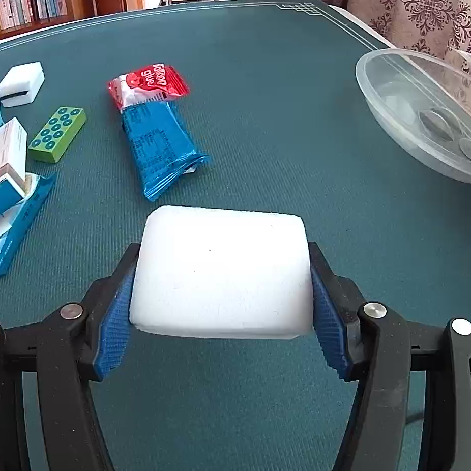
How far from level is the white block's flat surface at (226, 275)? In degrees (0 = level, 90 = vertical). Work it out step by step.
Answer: Normal (right, down, forward): [0.08, -0.42, -0.90]
Up: [0.04, -0.51, -0.86]
Result: 6 deg
